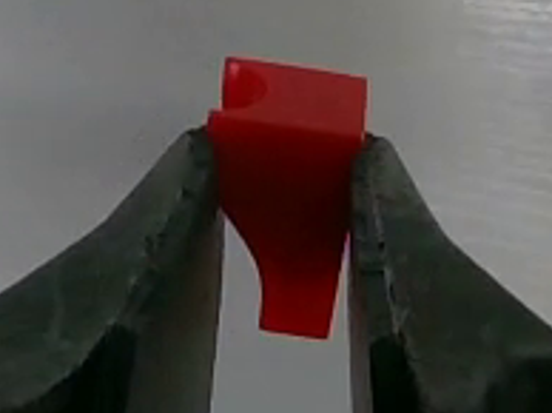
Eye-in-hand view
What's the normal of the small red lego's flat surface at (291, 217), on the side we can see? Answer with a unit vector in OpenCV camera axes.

(-0.09, 0.64, -0.76)

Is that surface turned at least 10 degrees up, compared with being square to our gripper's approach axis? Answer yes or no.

Yes.

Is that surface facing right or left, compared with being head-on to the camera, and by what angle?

6 degrees left.

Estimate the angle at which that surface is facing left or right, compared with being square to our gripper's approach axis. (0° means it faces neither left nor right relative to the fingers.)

2 degrees left.

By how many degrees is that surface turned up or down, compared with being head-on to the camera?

41 degrees down.

